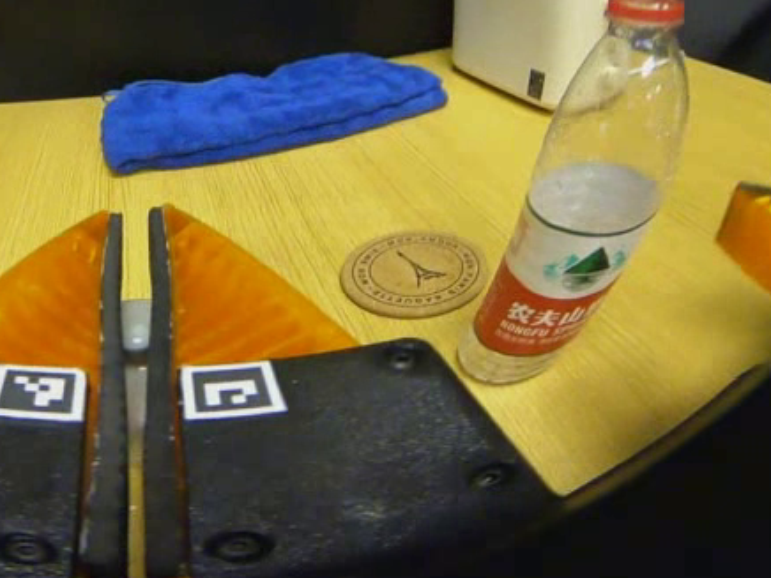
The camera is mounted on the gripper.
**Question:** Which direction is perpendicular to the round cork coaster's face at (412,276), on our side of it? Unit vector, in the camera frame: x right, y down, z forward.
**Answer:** (0.09, -0.71, -0.70)

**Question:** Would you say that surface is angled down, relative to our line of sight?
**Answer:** No.

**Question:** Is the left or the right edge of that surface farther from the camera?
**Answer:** The right edge.

